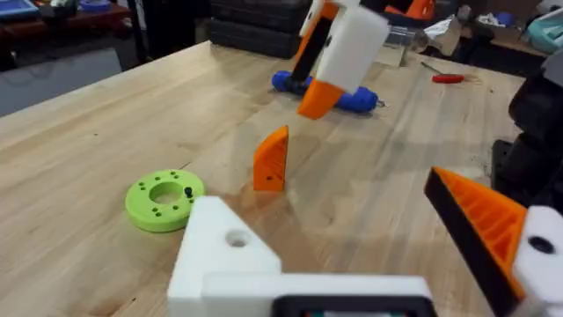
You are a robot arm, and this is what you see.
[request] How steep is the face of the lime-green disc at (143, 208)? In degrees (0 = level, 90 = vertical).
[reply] 1 degree
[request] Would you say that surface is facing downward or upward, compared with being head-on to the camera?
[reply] up
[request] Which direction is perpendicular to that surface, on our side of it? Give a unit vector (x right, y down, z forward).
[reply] (0.07, -0.79, -0.61)
